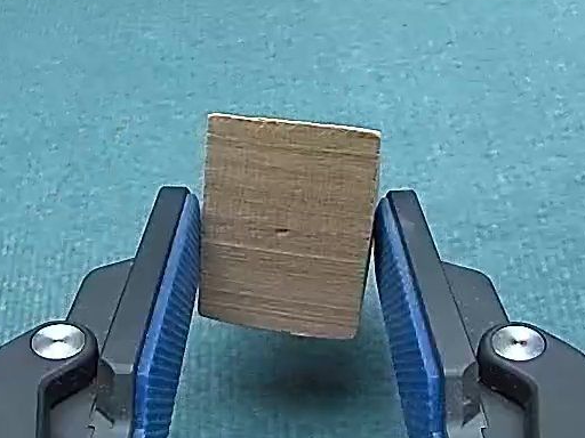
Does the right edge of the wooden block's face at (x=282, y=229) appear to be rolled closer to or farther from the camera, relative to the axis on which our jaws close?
closer

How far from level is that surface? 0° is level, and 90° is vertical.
44°

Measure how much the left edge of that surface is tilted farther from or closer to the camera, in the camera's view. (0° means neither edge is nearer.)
13° farther

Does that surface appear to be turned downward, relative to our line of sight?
yes

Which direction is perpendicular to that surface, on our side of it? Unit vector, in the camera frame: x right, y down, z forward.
(-0.21, 0.29, -0.93)

